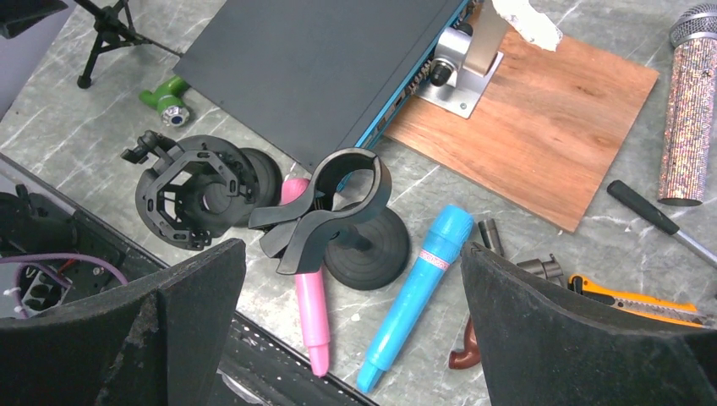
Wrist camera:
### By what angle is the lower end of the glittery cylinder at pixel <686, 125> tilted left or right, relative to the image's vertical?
2 deg left

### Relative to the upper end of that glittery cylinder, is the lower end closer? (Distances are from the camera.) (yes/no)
Yes

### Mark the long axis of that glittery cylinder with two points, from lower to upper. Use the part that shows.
<683, 206> and <689, 40>

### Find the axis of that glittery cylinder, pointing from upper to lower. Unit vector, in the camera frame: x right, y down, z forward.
(-0.17, 0.98, -0.15)

